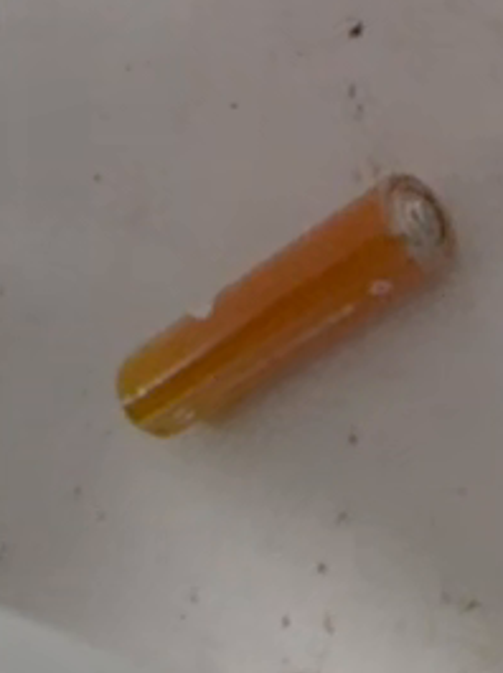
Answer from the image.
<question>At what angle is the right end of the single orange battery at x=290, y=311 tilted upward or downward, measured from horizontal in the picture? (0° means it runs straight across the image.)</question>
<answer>34 deg up</answer>
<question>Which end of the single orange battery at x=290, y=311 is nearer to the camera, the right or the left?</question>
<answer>right</answer>
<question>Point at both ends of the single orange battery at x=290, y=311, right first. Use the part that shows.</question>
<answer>x=443, y=207 and x=127, y=421</answer>
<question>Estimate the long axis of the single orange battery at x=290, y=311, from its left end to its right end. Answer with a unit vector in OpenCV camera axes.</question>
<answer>x=0.65, y=-0.42, z=-0.64</answer>
